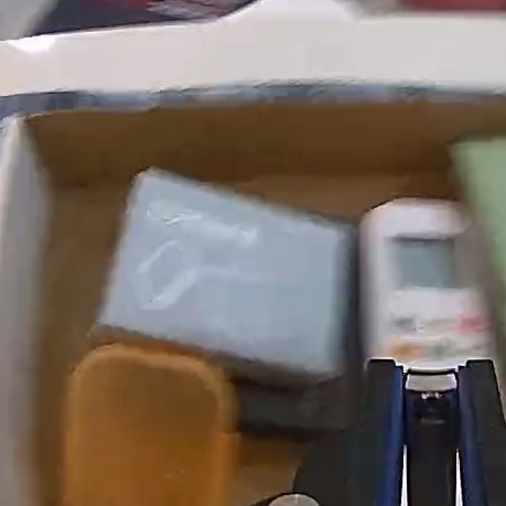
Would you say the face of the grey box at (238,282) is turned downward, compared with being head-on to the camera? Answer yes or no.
No
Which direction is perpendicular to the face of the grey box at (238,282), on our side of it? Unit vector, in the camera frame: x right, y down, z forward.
(0.14, -0.32, -0.94)
